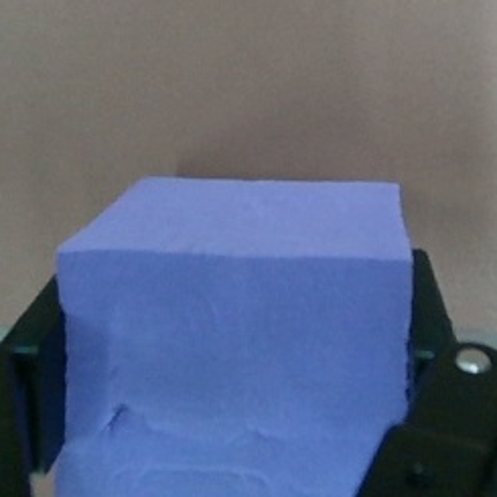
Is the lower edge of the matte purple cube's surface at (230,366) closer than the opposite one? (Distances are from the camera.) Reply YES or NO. NO
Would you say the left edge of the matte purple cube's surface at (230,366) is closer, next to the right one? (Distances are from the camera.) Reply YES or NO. NO
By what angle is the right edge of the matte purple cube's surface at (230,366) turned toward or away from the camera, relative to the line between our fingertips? 4 degrees toward the camera
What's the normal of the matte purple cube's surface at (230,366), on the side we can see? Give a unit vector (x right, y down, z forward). (-0.14, 0.21, -0.97)
